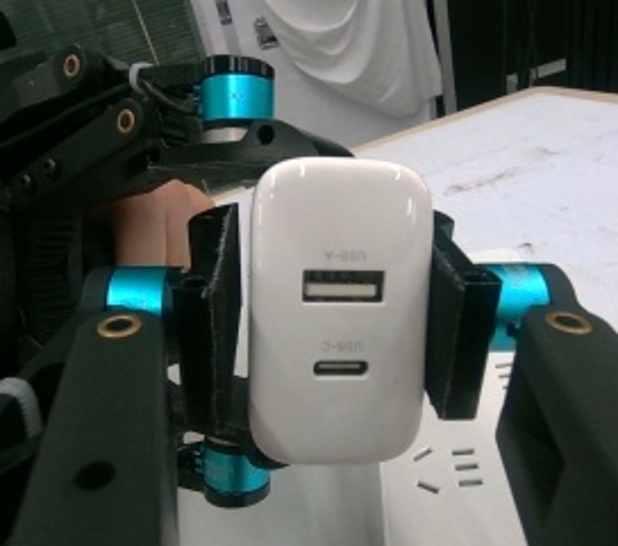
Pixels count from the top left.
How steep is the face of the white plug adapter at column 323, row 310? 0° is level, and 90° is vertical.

70°

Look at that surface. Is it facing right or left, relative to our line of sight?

right

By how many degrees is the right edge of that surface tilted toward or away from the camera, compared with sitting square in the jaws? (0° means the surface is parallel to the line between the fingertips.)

away from the camera by 6°

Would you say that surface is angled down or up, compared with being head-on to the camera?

down

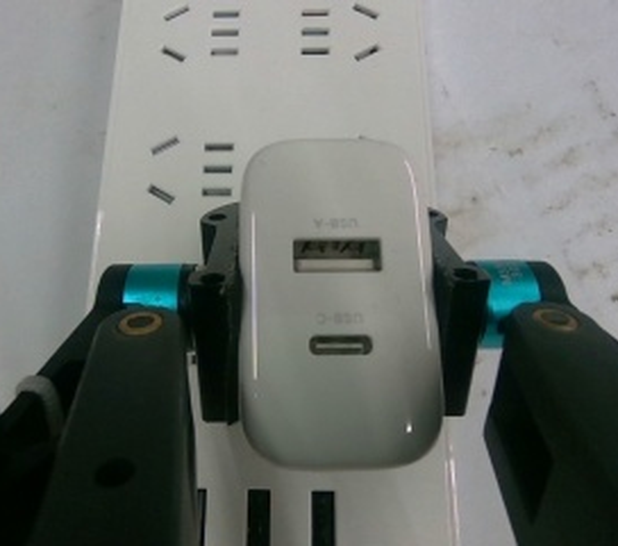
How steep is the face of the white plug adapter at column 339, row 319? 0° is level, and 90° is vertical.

2°

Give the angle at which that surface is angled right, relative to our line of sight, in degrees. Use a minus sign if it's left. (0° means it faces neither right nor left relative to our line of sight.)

5

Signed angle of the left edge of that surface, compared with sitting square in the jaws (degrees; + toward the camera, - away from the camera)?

-3

